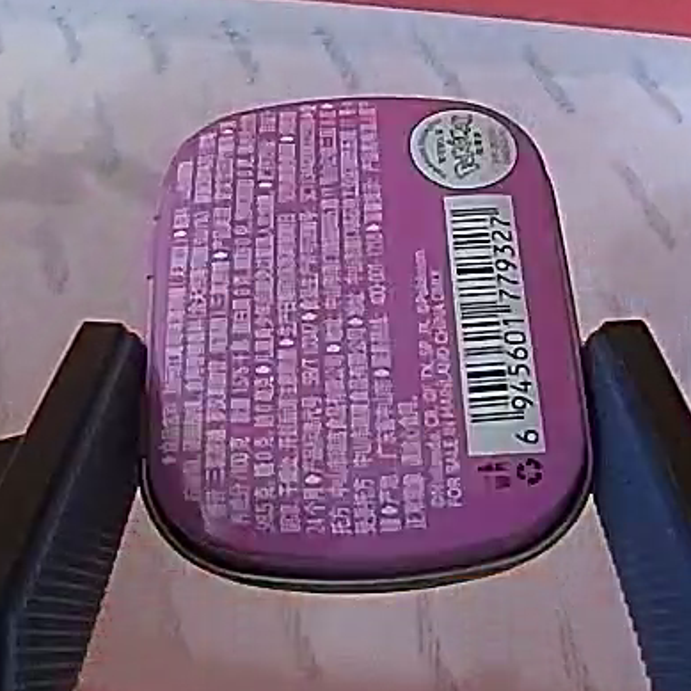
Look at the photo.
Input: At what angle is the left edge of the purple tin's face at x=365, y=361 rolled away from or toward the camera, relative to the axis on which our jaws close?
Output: 2° away.
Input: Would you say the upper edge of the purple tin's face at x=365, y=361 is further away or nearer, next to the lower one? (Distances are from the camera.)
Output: Further away.
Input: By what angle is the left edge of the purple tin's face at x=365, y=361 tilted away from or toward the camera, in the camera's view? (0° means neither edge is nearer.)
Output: 2° away.
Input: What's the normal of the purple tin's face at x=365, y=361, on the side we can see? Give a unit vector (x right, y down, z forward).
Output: x=-0.06, y=-0.37, z=-0.93
